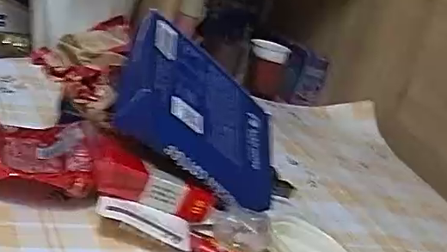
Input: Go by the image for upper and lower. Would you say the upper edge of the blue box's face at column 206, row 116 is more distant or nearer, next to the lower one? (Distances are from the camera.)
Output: More distant
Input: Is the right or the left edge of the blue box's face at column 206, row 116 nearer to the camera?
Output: Left
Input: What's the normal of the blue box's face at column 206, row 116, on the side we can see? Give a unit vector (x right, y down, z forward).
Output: x=0.76, y=-0.45, z=-0.47
